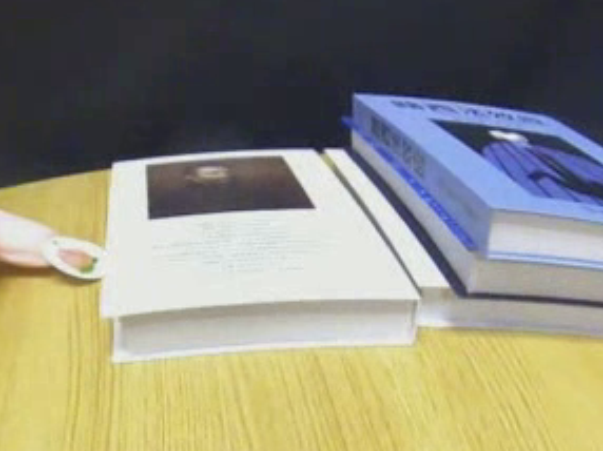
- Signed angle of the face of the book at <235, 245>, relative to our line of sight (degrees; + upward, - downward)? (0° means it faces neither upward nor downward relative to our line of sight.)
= 61
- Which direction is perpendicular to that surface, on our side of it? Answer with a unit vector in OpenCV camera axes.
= (-0.02, -0.89, -0.46)
